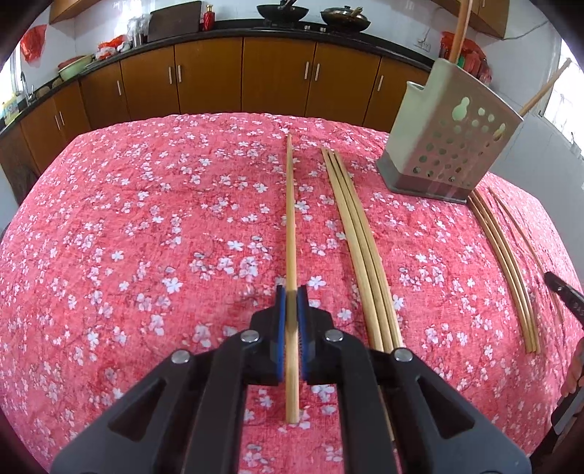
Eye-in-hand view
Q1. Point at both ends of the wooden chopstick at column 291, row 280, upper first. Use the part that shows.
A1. column 289, row 133 and column 293, row 424

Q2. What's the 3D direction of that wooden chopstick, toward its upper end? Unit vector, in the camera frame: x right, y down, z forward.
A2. x=-0.01, y=-0.79, z=0.61

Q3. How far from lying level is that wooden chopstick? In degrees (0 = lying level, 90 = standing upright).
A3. 1°.

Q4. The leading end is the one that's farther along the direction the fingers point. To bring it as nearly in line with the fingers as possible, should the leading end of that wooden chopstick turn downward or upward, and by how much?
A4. Turn it downward by 37°.

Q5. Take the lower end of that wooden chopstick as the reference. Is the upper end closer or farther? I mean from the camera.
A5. Farther.

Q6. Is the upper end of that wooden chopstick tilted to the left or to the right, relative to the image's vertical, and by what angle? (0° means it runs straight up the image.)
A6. To the left by 1°.

